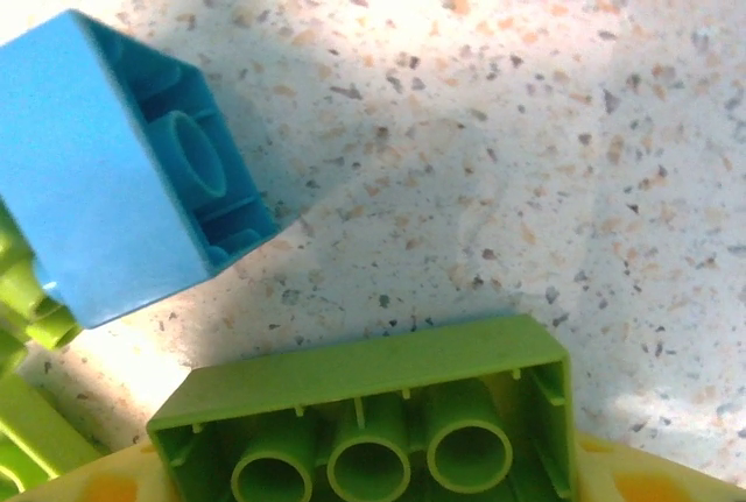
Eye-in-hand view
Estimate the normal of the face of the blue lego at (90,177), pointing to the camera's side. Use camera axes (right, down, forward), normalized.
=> x=-0.02, y=0.18, z=-0.98
